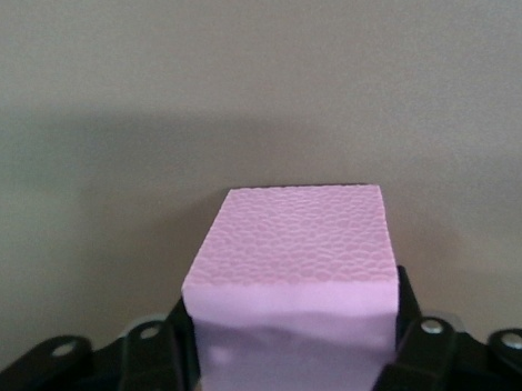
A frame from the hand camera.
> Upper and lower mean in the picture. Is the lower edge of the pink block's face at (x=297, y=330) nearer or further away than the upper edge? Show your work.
Normal (right, down, forward): [-0.16, 0.40, -0.90]
Result: Further away
